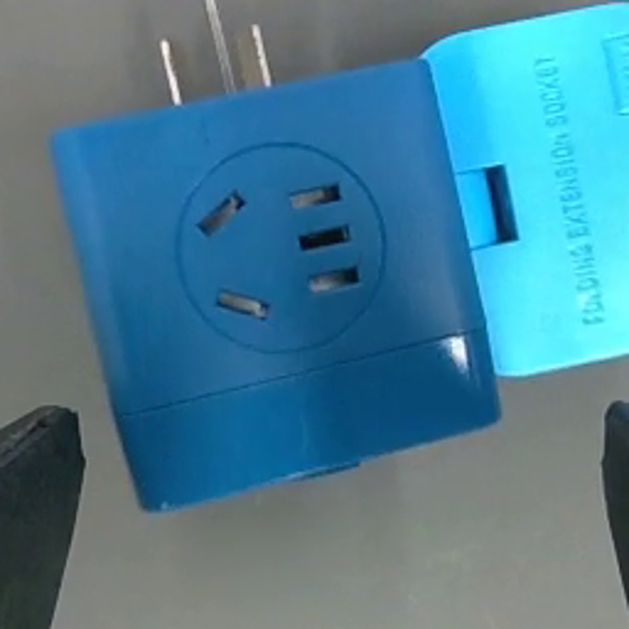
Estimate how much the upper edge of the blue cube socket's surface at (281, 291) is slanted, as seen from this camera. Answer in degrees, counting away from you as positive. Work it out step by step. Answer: Normal (right, down, forward): [0.11, 0.04, -0.99]
Result: -1
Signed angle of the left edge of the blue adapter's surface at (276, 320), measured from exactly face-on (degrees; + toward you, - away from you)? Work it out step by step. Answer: Normal (right, down, forward): [0.11, 0.05, -0.99]
Result: 4
